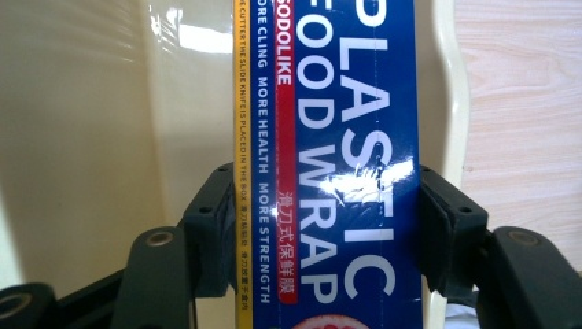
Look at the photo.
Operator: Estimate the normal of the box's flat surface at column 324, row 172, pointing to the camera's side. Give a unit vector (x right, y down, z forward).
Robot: (0.07, -0.02, -1.00)
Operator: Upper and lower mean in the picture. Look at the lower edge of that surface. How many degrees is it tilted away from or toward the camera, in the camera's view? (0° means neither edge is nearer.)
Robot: 0°
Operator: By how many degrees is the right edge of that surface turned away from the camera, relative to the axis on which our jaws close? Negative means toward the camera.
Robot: 4
